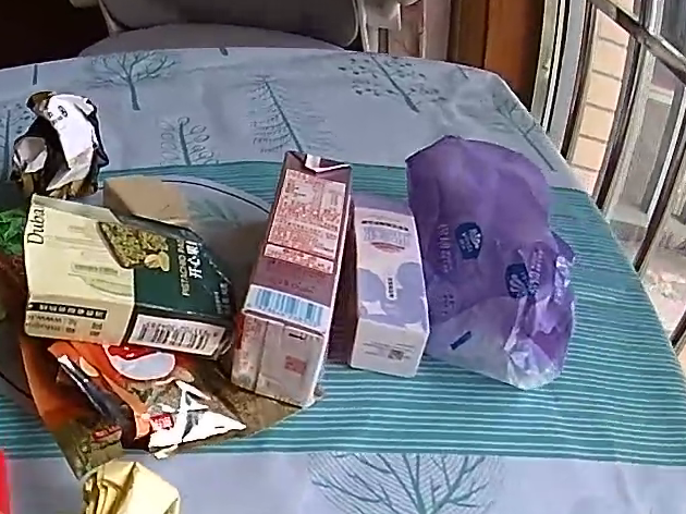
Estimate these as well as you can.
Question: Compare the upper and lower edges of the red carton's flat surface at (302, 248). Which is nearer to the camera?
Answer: Lower

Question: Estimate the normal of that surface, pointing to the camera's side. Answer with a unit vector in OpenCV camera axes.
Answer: (0.21, -0.74, -0.64)

